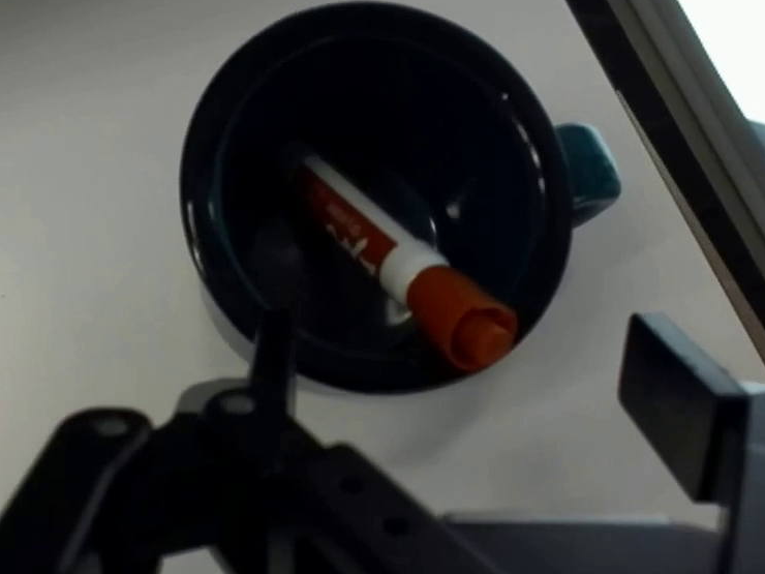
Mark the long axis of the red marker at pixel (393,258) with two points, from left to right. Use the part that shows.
(289,159) and (499,359)
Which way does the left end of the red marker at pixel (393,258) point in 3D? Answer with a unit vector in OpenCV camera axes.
(-0.46, -0.48, 0.74)
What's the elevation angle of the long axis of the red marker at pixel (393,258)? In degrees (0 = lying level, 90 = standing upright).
47 deg
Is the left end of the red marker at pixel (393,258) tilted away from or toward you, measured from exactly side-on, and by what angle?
51 deg away
